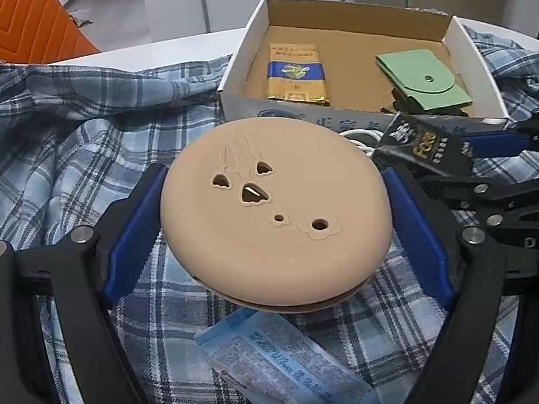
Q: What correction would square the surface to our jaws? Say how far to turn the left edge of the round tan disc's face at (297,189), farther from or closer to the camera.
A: Turn it farther from the camera by 3°
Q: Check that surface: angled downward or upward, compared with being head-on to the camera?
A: Upward
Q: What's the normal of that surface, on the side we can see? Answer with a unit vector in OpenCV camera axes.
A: x=0.05, y=-0.57, z=-0.82
